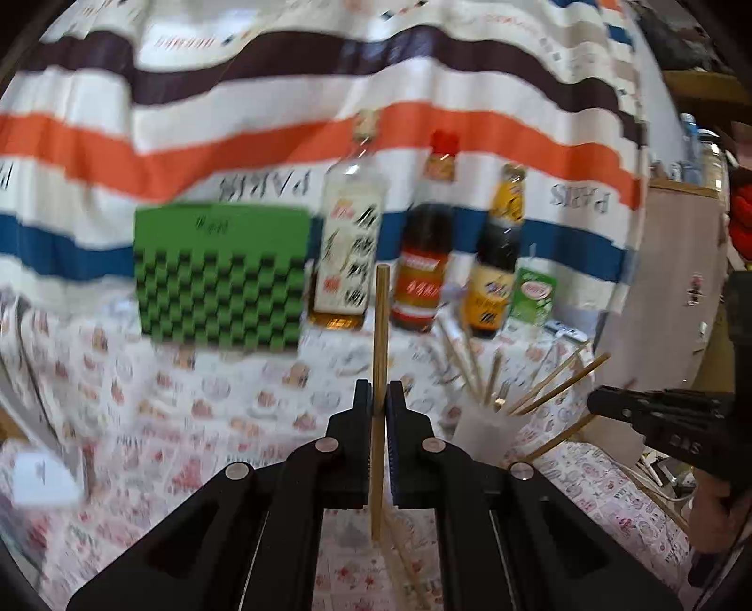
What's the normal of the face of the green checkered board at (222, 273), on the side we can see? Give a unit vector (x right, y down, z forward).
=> [0.25, 0.38, -0.89]
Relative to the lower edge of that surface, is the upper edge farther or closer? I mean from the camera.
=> Closer.
